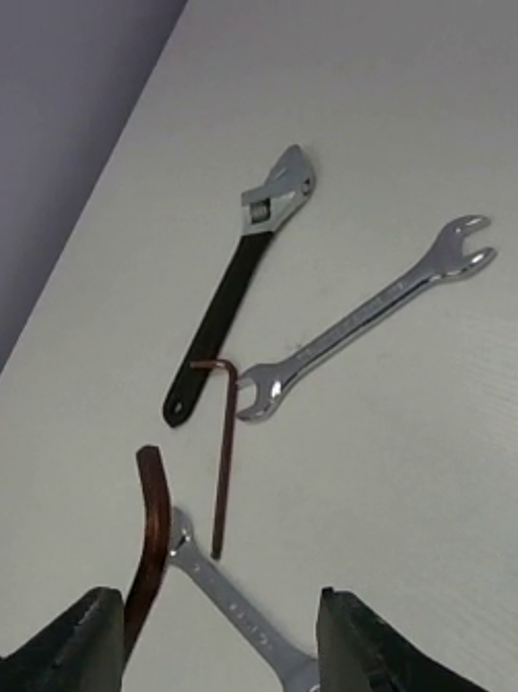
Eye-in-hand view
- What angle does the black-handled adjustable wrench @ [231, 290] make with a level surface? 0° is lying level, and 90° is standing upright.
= 2 degrees
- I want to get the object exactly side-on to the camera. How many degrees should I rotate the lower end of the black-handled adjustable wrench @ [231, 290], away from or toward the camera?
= turn it away from the camera by 7 degrees
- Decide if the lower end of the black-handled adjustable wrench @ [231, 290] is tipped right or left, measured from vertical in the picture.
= left
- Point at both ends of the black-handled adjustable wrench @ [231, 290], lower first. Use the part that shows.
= [167, 424] and [299, 147]
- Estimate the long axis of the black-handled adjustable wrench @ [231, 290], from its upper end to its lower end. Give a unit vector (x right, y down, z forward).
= [-0.44, 0.90, -0.08]
